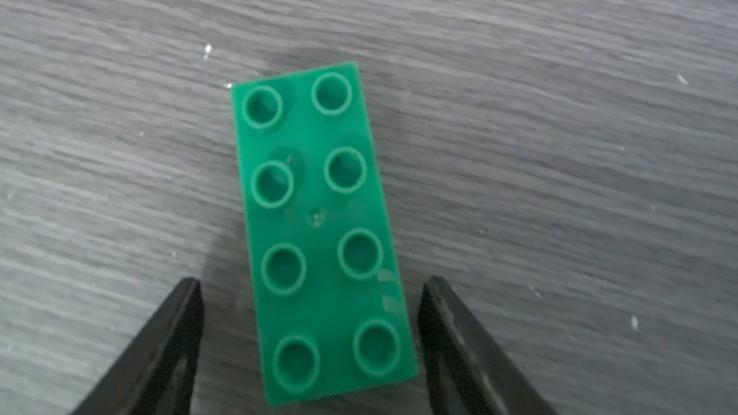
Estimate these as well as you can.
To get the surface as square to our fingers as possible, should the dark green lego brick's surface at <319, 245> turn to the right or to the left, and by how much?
Turn it 1° to the right.
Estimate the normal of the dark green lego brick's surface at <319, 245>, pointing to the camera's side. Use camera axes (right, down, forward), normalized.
x=0.10, y=0.06, z=-0.99
